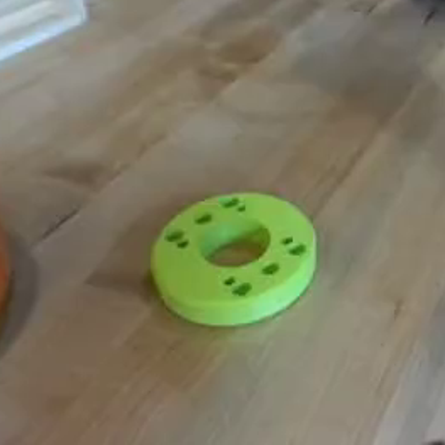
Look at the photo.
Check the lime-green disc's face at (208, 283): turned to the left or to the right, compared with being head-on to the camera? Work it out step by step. Normal (right, down, forward): x=-0.14, y=-0.72, z=-0.68
Result: Left.
